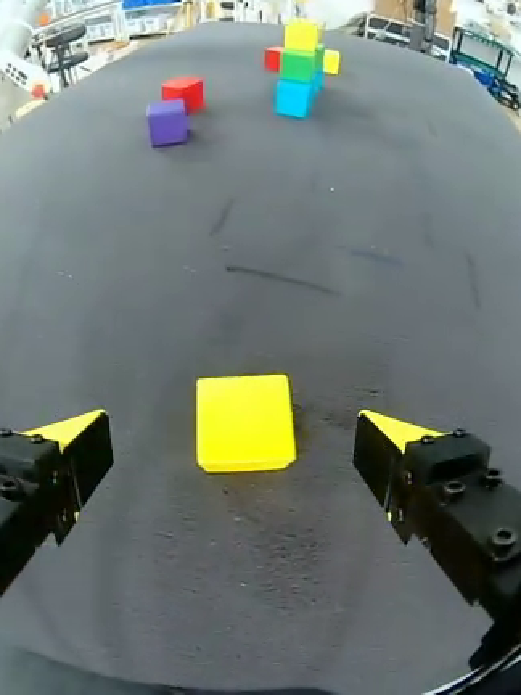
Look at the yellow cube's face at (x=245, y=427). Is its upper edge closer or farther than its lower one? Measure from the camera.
Farther.
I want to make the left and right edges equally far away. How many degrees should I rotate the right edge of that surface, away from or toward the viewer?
0°.
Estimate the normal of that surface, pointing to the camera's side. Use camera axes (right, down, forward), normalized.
(0.04, -0.45, -0.89)
